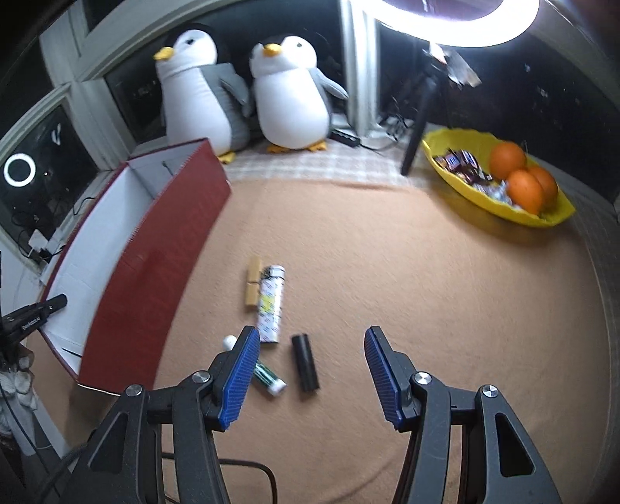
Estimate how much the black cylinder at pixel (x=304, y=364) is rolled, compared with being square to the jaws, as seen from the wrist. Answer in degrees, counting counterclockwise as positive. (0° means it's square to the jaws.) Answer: 15
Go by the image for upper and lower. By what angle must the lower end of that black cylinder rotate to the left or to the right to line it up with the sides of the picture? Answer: turn it 11° to the left
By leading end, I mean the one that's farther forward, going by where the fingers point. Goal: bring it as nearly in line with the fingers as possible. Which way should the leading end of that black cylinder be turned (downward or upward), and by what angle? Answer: turn it 47° downward
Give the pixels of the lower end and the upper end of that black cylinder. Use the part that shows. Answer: (x=311, y=394) and (x=299, y=334)
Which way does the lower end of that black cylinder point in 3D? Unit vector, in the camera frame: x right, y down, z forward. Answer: [0.19, 0.83, -0.52]
